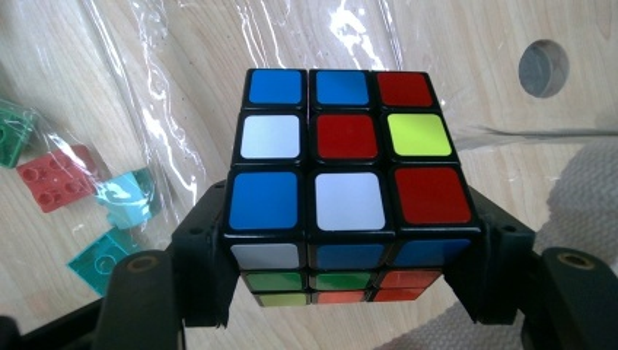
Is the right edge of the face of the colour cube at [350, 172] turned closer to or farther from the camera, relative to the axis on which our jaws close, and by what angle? 0°
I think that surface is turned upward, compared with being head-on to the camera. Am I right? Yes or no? yes
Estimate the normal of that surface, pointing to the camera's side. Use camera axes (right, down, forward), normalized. [0.01, -0.53, -0.85]
